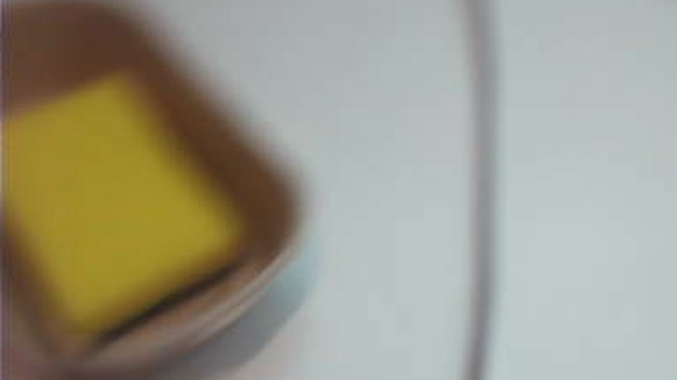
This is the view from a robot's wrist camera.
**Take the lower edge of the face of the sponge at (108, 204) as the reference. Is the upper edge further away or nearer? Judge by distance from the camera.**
Further away.

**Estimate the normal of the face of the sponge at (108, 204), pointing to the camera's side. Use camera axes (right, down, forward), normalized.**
(0.02, -0.61, -0.79)

